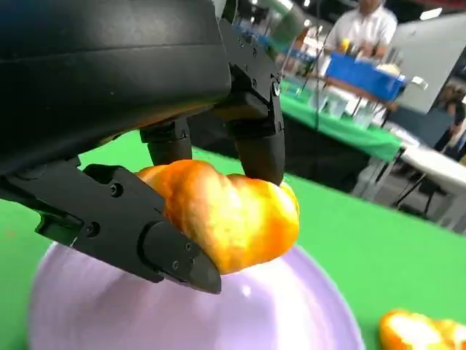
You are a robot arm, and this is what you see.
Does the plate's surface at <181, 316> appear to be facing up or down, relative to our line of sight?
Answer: up
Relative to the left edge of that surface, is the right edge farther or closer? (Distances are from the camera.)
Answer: farther
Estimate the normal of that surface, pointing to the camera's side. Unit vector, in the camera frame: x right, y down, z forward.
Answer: x=0.33, y=-0.87, z=-0.38
